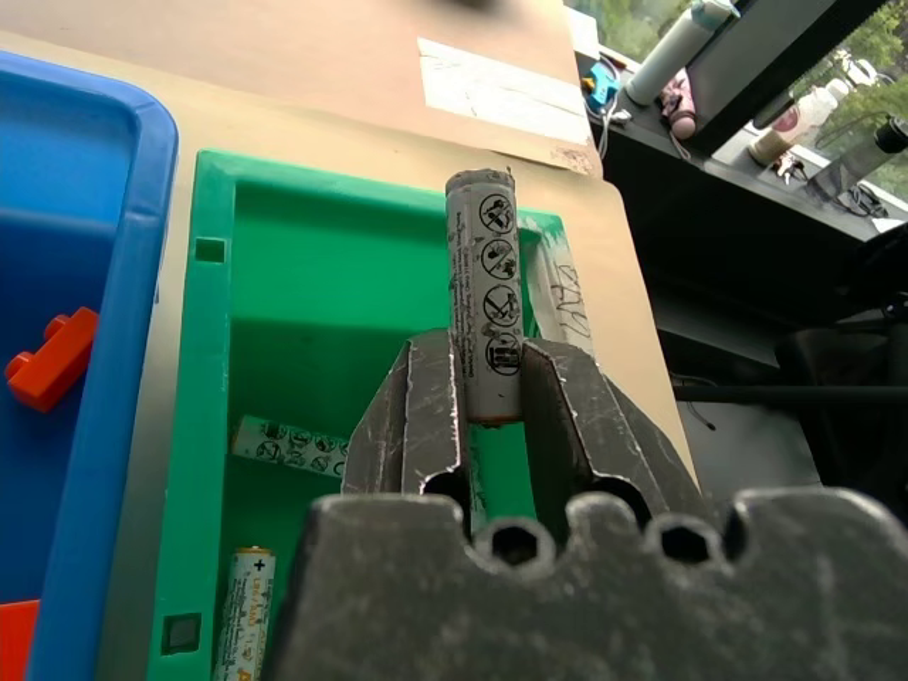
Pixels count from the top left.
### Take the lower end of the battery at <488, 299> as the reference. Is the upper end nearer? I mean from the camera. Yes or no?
No

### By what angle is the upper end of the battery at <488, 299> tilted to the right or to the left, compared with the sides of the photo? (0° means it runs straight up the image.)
2 deg to the left

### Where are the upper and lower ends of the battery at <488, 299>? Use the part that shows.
<484, 169> and <491, 426>

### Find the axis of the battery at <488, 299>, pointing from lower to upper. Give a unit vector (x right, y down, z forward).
(-0.01, -0.97, 0.26)

